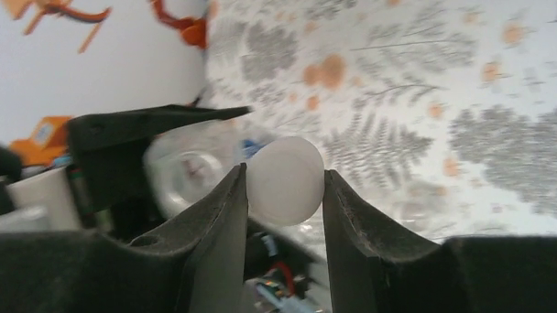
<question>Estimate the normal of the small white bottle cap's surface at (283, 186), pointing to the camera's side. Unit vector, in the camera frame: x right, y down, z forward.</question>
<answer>[-0.05, 0.22, -0.97]</answer>
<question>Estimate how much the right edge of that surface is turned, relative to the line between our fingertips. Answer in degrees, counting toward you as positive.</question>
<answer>1</answer>
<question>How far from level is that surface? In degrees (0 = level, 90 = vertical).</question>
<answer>50°</answer>
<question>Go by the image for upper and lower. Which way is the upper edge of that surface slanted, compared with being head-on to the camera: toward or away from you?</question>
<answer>toward</answer>
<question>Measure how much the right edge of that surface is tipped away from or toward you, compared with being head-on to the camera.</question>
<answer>toward by 2°</answer>
